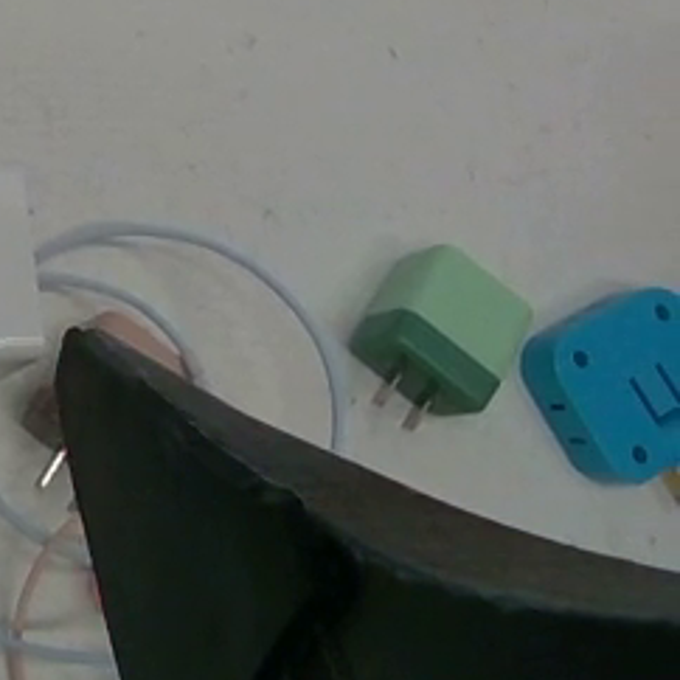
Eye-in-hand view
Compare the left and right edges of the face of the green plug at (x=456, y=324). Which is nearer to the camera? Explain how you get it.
Normal (right, down, forward): [0.58, -0.19, -0.80]
Result: left
